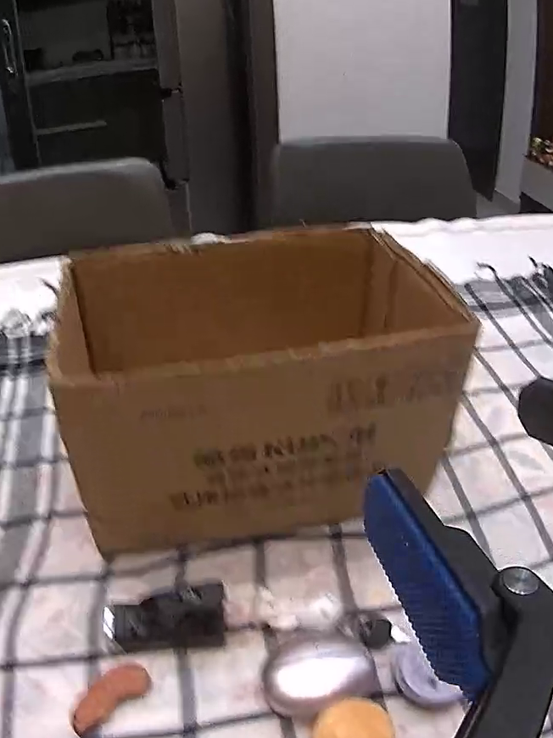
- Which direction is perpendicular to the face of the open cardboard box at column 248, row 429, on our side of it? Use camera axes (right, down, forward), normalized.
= [0.24, 0.60, -0.76]
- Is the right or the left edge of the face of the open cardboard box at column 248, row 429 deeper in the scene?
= the right edge
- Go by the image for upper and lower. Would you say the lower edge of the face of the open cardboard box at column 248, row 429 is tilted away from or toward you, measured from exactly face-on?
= away from me
